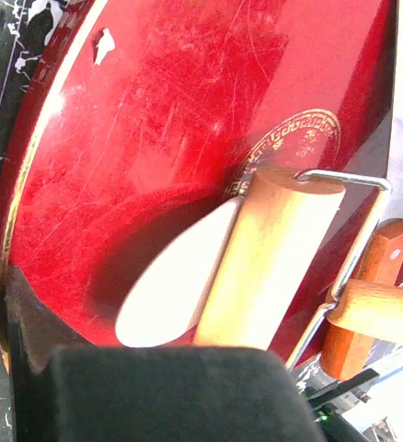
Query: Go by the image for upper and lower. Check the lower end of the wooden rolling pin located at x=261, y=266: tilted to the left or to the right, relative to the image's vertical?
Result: Left.
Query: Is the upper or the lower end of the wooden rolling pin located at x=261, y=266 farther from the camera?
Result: Lower.
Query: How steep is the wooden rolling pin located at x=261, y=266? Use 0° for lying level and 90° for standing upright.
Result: 5 deg.
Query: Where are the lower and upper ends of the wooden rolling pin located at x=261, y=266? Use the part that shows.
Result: x=224, y=358 and x=300, y=170
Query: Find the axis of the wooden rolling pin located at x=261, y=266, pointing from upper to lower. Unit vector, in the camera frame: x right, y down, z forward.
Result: (-0.24, 0.89, 0.38)
